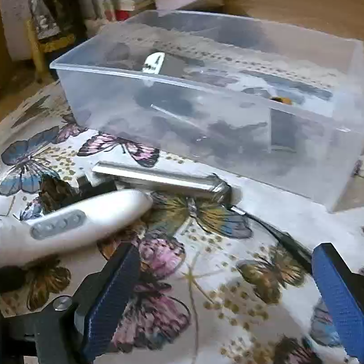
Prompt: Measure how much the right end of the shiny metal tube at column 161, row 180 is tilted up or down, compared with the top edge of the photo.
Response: down by 10°

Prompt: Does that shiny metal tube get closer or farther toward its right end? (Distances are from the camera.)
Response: closer

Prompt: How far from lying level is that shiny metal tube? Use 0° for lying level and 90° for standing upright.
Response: 2°

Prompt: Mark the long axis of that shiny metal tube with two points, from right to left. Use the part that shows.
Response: column 230, row 192 and column 92, row 168

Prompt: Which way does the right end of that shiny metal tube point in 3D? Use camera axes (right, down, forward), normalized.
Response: (0.96, 0.17, -0.22)

